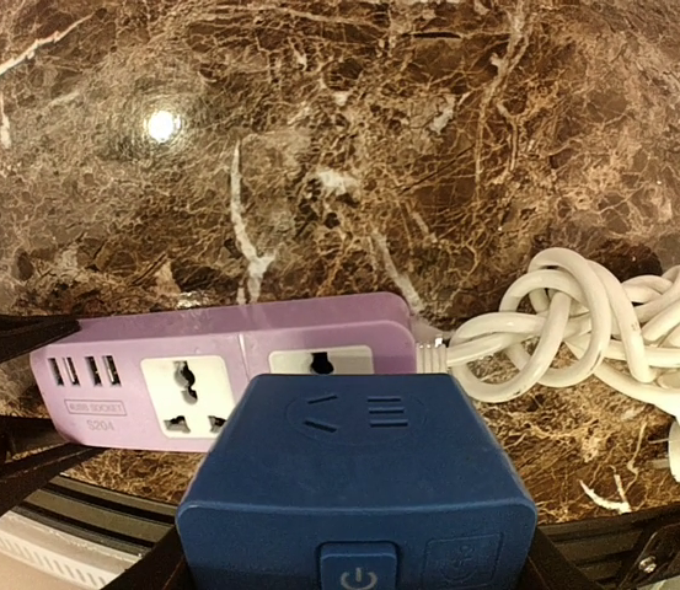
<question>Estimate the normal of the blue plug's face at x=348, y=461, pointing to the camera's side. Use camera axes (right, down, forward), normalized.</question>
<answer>x=-0.01, y=-0.98, z=-0.21</answer>
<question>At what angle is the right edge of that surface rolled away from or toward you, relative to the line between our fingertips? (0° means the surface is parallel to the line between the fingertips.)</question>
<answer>0 degrees</answer>
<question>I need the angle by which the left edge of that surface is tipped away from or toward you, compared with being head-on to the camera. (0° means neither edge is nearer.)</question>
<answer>1 degree away</answer>
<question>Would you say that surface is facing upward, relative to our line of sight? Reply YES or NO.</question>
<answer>YES</answer>
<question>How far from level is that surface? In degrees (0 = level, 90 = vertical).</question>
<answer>86 degrees</answer>
